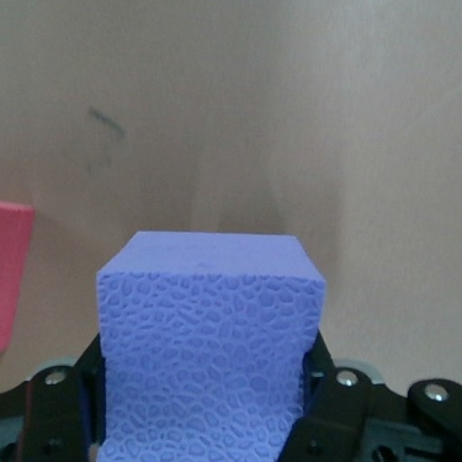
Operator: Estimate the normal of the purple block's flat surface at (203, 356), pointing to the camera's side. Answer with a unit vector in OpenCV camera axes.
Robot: [0.03, 0.26, -0.97]
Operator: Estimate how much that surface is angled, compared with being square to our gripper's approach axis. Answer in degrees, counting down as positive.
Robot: 3
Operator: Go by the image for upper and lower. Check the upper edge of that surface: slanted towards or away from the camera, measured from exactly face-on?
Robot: Towards.
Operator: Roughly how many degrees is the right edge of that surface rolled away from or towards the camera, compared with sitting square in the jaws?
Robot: 3° away.
